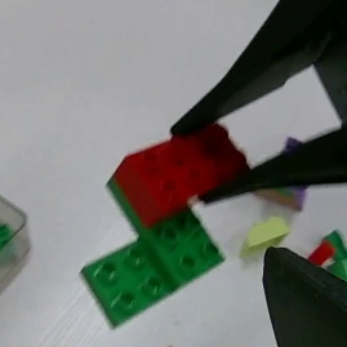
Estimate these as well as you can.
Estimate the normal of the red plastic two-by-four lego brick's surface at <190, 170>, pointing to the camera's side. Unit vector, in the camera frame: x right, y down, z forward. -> [0.40, -0.44, -0.80]
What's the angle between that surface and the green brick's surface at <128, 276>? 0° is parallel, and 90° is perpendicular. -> 5 degrees
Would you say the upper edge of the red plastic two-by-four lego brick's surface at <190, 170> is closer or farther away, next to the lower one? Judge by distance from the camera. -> Farther away
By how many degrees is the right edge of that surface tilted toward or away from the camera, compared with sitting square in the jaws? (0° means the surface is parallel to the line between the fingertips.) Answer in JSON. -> {"direction": "away", "degrees": 20}
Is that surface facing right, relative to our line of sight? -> Yes
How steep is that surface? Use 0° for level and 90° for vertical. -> 15 degrees
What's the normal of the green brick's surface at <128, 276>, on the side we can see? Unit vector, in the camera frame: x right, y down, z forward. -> [0.33, -0.43, -0.84]
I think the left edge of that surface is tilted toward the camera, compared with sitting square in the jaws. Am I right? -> Yes
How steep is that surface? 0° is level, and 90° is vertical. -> 11 degrees
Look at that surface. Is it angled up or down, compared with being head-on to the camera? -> Up
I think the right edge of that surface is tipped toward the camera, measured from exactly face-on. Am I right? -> No
